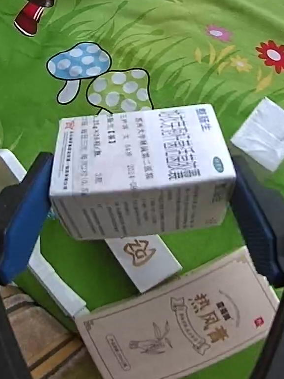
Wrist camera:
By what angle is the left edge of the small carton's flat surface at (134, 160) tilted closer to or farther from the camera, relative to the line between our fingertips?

Farther from the camera by 3°

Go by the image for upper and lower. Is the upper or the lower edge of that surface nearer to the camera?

The lower edge

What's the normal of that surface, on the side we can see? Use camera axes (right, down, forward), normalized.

[-0.06, -0.54, -0.84]

